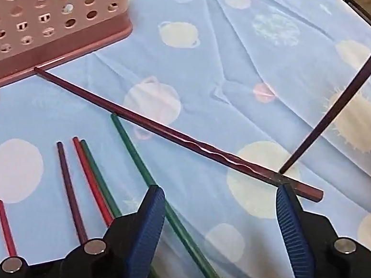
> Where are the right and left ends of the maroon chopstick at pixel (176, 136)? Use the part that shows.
(322, 197) and (33, 69)
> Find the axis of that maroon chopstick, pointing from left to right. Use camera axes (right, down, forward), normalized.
x=0.91, y=0.40, z=-0.15
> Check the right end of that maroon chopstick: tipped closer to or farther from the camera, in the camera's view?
closer to the camera
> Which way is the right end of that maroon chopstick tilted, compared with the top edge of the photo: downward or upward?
downward
